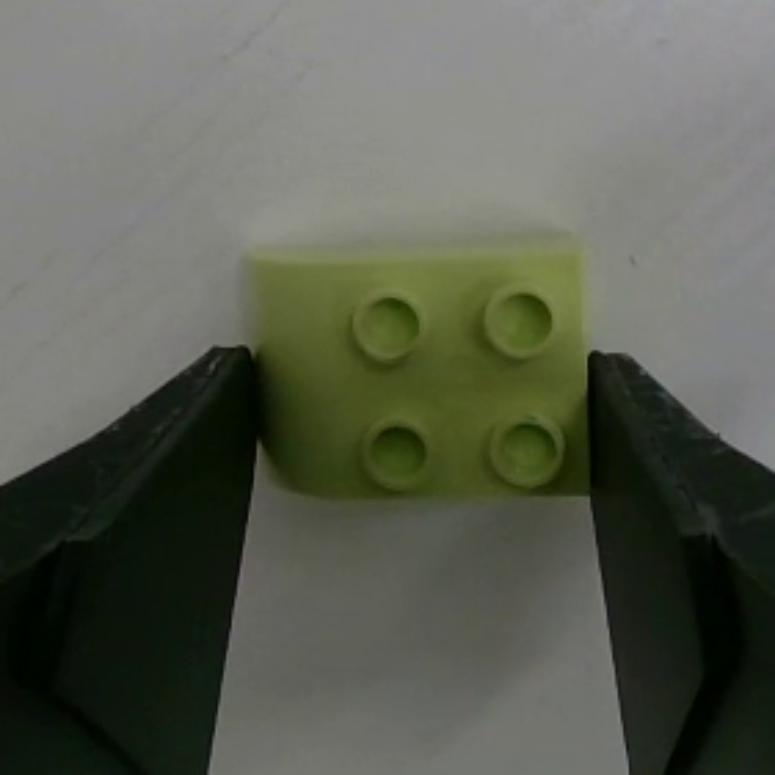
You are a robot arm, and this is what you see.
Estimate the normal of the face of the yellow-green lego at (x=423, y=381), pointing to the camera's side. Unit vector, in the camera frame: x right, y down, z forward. x=-0.15, y=0.19, z=-0.97
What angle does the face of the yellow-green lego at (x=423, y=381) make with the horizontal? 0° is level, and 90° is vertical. 3 degrees
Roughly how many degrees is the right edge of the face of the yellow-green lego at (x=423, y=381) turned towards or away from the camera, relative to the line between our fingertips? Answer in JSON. {"direction": "towards", "degrees": 5}
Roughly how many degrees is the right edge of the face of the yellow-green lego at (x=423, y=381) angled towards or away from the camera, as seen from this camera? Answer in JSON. {"direction": "towards", "degrees": 7}
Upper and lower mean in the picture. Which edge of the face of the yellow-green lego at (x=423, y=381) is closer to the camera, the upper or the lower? Upper
